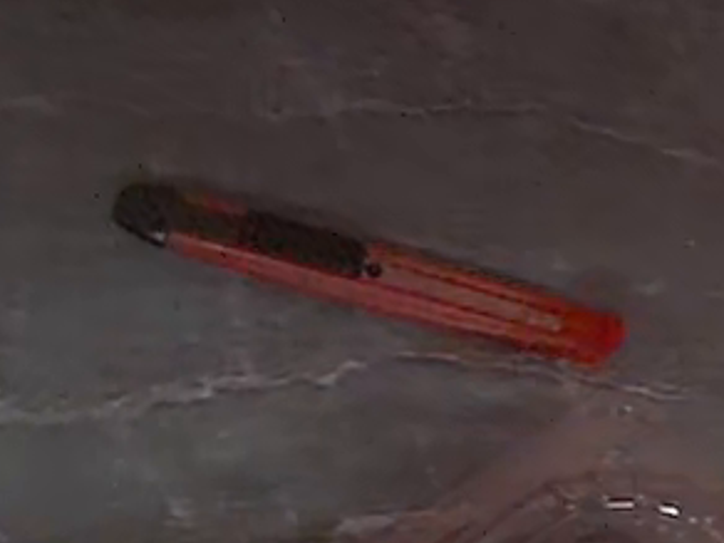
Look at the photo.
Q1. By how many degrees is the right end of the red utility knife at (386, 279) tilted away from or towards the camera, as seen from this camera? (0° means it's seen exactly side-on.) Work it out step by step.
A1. Ends: right (621, 343); left (114, 205)
Axis, left to right (right, down, forward): (0.97, 0.25, 0.02)
Result: Away by 2°

